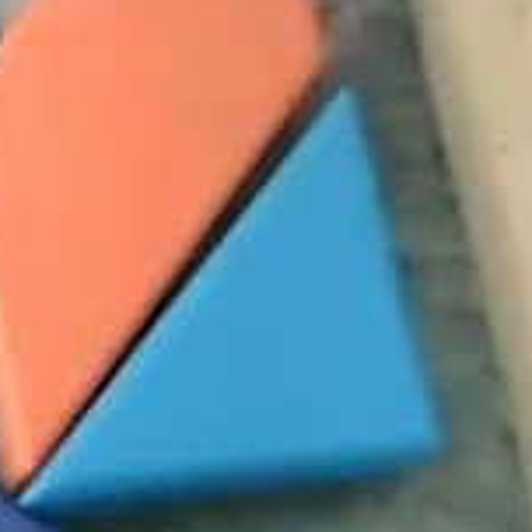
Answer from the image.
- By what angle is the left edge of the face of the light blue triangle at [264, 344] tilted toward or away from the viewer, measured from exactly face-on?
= 10° toward the viewer.
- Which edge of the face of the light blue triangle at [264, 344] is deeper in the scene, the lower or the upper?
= The upper edge.
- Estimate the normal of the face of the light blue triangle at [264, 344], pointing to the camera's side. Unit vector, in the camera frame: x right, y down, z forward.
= x=0.16, y=-0.39, z=-0.91
